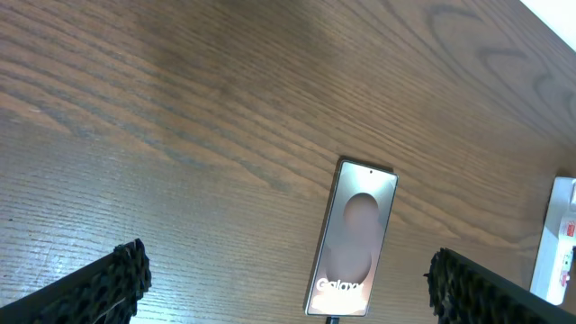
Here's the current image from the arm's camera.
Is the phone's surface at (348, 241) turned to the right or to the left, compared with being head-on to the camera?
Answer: To the right
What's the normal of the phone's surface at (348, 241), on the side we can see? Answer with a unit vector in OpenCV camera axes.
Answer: (0.38, 0.07, -0.92)
